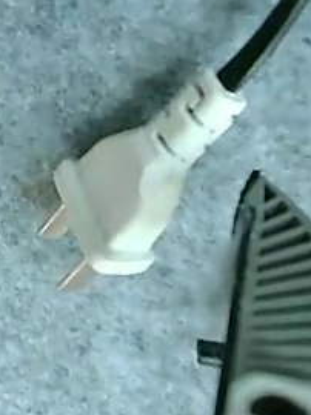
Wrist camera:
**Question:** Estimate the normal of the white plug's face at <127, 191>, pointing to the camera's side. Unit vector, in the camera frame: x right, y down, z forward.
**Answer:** (-0.56, -0.01, -0.83)

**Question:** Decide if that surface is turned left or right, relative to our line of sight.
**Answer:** Left

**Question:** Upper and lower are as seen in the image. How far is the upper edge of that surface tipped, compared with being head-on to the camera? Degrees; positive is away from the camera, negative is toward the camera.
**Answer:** 2

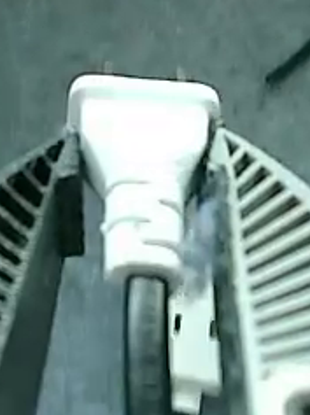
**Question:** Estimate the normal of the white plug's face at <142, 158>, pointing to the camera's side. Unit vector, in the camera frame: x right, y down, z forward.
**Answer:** (-0.01, -0.51, -0.86)

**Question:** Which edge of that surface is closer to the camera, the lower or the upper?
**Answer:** The lower edge

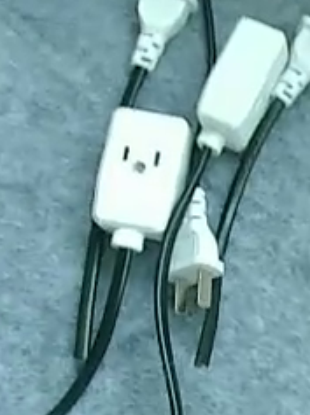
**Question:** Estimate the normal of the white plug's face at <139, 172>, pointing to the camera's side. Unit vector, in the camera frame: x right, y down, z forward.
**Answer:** (-0.19, -0.33, -0.93)

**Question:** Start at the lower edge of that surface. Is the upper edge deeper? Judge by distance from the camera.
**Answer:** Yes

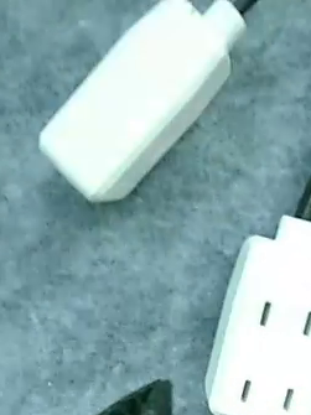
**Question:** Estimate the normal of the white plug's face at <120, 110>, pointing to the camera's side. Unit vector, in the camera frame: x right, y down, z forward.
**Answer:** (-0.21, -0.06, -0.98)

